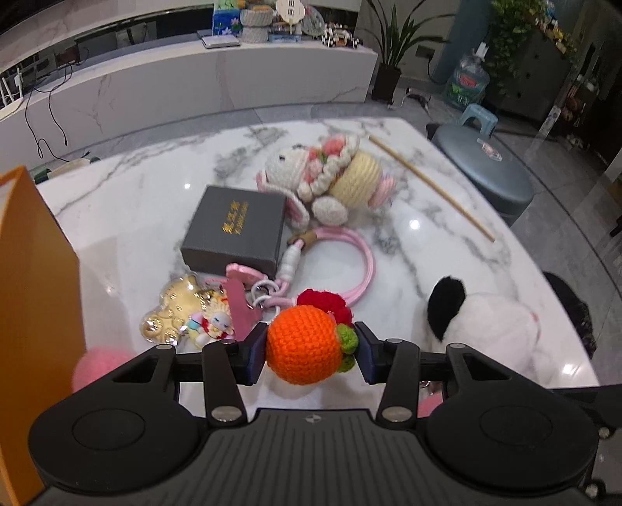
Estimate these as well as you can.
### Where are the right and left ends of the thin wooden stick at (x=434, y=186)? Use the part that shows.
(x=494, y=241) and (x=369, y=136)

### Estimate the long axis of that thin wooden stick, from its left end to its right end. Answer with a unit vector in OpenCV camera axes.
x=0.64, y=0.68, z=-0.36

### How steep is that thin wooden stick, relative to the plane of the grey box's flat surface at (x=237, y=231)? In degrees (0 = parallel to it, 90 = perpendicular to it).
1 degree

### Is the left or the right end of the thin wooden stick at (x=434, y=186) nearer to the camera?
Right

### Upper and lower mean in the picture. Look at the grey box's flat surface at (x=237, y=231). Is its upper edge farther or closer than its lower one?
Farther

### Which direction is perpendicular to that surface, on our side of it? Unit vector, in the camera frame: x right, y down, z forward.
x=0.15, y=-0.58, z=-0.80

